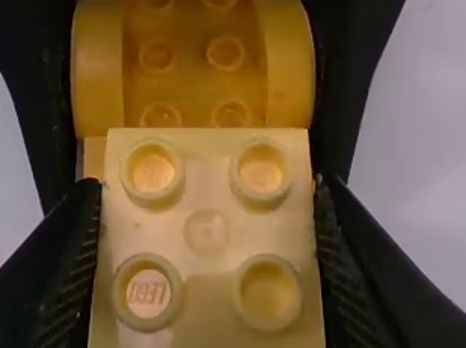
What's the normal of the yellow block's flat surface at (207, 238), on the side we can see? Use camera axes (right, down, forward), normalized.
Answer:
(0.06, -0.19, -0.98)
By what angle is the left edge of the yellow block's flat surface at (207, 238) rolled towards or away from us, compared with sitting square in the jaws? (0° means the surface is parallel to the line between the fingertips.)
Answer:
towards by 2 deg
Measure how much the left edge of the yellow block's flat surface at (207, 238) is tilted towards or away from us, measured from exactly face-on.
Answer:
towards by 1 deg
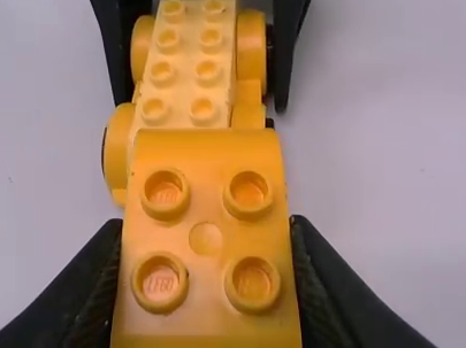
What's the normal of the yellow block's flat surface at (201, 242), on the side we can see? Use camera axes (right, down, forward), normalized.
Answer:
(0.00, -0.37, -0.93)
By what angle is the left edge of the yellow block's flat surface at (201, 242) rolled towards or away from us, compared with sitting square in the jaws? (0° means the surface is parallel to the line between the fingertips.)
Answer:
away by 2 deg
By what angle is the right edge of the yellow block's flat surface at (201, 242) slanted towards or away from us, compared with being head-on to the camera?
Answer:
towards by 3 deg
